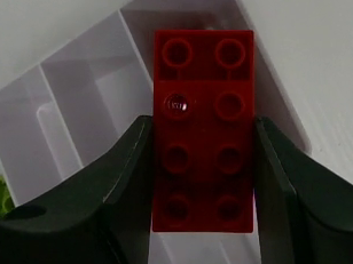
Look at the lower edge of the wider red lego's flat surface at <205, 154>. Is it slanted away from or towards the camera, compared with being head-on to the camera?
Away.
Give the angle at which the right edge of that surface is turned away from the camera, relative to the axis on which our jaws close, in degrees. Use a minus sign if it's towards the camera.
1
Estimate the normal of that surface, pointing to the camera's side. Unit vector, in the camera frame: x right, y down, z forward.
[-0.05, 0.12, -0.99]
